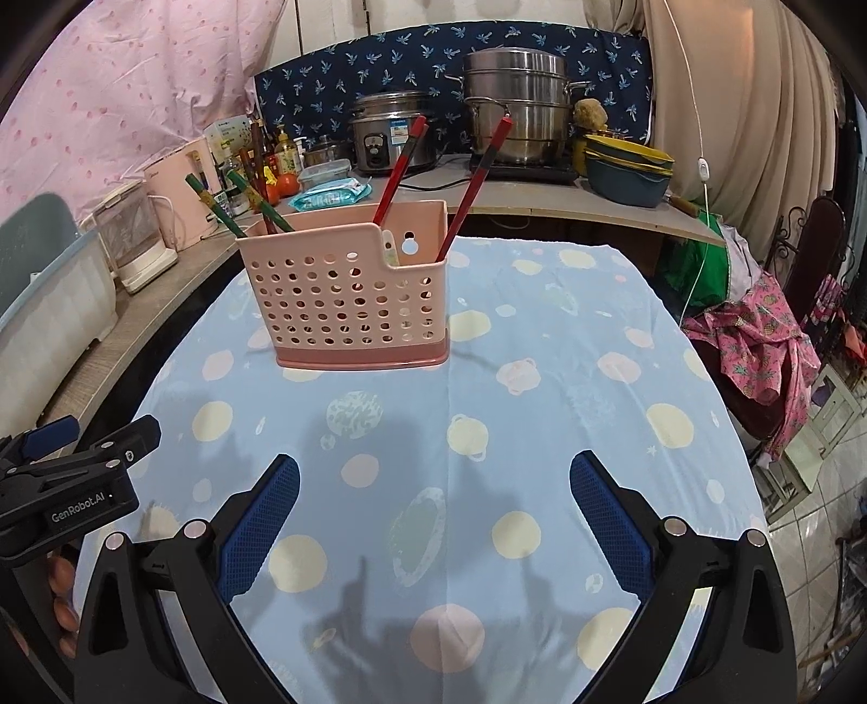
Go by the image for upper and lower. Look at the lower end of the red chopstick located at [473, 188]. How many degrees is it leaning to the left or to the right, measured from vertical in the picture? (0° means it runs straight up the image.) To the left by 26 degrees.
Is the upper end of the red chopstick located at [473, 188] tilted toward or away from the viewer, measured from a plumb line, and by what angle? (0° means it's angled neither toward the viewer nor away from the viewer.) Toward the viewer by 17 degrees.
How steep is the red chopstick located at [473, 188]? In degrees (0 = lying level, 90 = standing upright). 63 degrees.
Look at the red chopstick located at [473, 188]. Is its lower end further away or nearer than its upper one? Further away.
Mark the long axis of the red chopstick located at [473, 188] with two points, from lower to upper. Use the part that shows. [438, 262] and [509, 116]
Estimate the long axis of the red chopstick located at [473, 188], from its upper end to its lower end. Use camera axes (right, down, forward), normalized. x=-0.29, y=0.45, z=0.84
